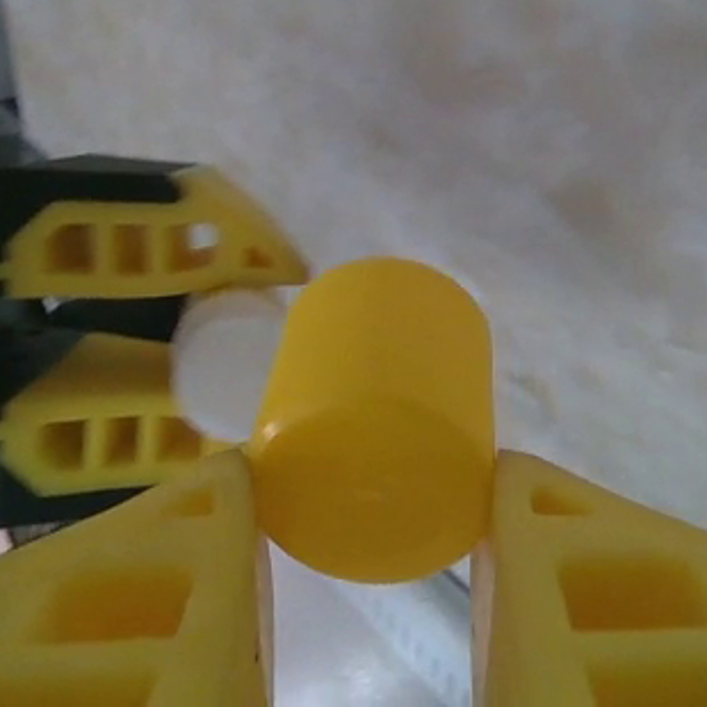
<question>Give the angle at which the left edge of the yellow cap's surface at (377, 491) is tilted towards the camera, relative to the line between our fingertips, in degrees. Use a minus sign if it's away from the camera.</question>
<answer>-5</answer>
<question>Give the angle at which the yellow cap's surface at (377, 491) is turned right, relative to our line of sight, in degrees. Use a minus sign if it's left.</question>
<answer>-5</answer>
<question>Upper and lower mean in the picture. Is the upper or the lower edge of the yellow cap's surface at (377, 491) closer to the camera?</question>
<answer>the upper edge</answer>
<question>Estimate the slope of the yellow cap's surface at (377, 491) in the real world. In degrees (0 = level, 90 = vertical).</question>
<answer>47°</answer>
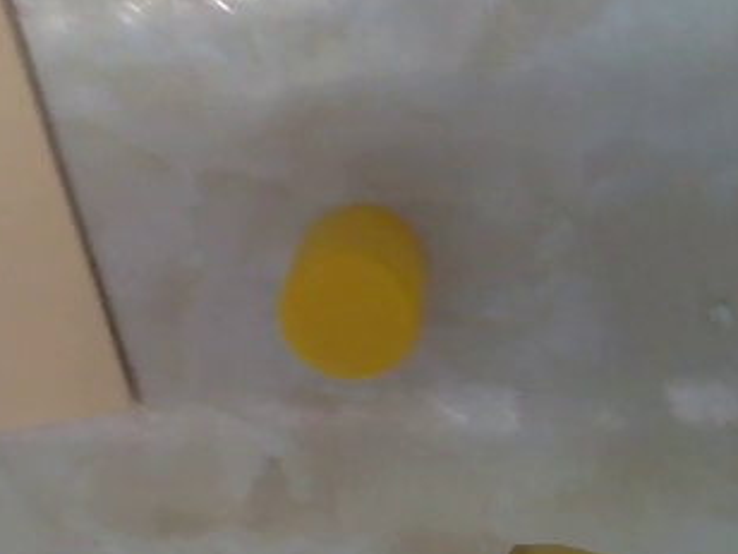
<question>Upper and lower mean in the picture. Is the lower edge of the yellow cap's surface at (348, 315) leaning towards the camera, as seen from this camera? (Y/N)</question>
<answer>N</answer>
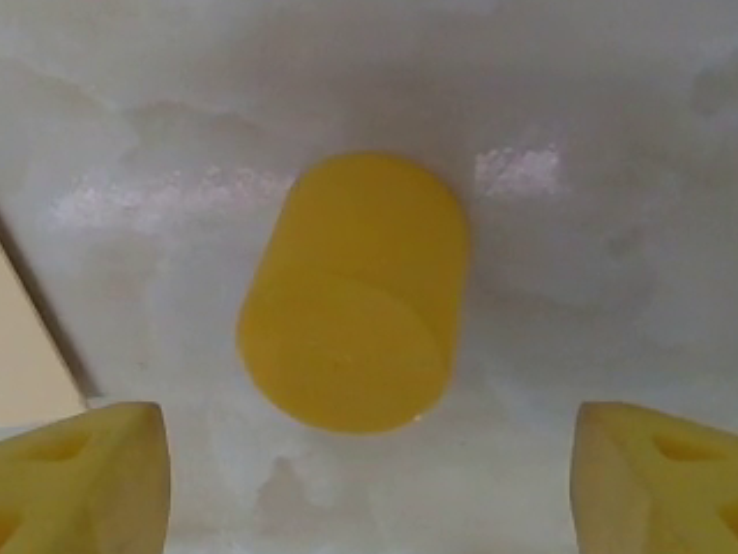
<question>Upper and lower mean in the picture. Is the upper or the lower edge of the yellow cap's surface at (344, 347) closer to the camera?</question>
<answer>the upper edge</answer>
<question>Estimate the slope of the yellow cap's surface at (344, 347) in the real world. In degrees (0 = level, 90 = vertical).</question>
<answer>2°</answer>
